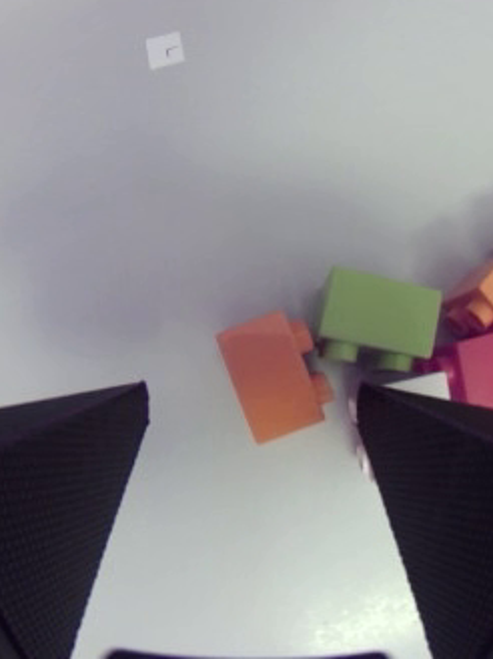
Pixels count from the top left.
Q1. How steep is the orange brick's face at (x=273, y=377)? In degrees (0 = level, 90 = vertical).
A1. 2°

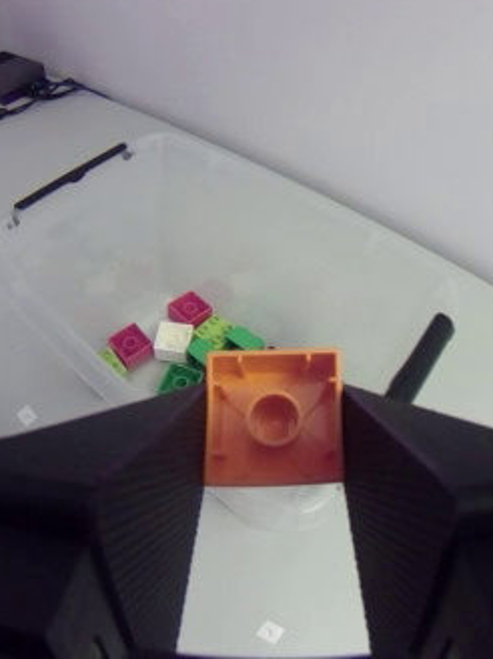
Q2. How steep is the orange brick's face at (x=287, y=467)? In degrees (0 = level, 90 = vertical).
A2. 20°

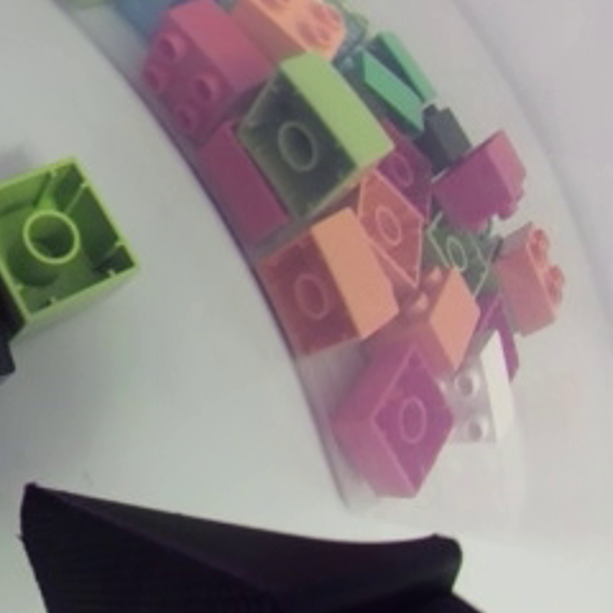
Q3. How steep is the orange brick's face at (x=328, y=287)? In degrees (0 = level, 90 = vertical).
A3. 85°

